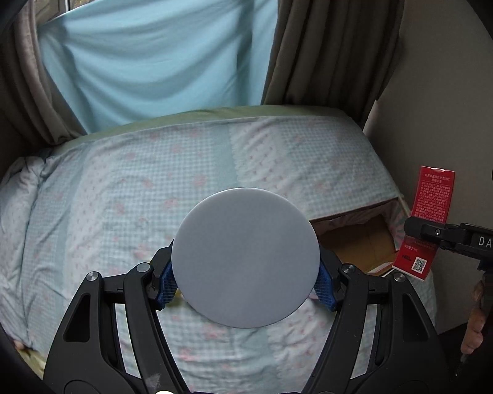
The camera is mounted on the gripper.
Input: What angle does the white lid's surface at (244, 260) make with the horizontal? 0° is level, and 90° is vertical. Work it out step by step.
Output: Normal (right, down, forward): [0.05, -0.21, -0.98]
Up: [0.04, -0.49, -0.87]
Result: 17°
